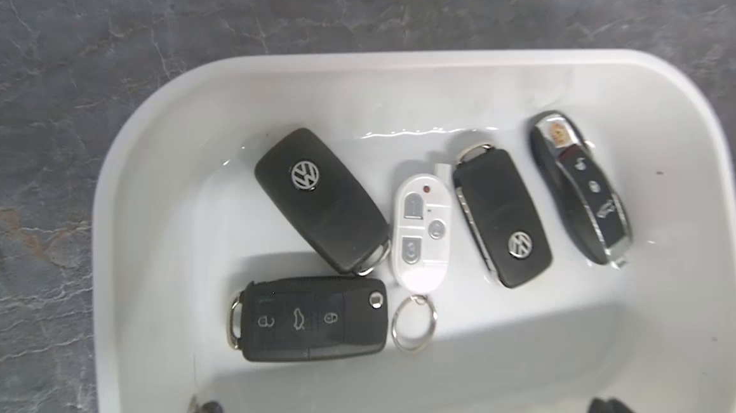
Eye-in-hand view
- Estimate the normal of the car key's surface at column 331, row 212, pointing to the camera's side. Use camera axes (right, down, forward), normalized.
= (0.15, -0.03, -0.99)
